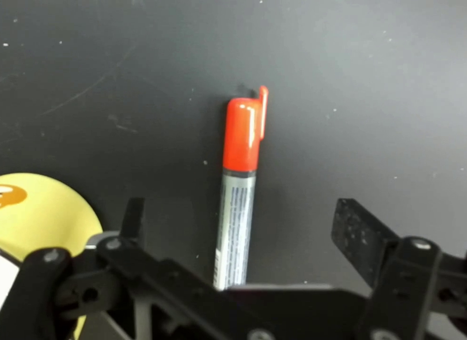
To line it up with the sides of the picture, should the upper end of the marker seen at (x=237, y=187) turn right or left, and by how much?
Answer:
Turn it 5 deg left
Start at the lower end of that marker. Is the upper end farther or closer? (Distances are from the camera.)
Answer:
Closer
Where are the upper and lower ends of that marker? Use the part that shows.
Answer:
(x=247, y=85) and (x=228, y=291)
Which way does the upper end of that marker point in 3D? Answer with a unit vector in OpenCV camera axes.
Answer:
(0.08, -0.95, -0.29)
